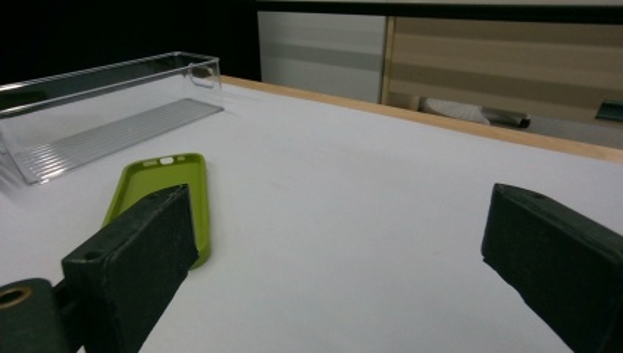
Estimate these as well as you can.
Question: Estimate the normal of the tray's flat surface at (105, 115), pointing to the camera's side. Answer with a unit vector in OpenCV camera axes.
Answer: x=0.83, y=0.34, z=-0.44

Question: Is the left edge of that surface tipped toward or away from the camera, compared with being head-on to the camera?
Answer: Toward the camera

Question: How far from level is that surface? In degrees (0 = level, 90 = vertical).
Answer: 86°

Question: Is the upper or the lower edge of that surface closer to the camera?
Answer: The upper edge

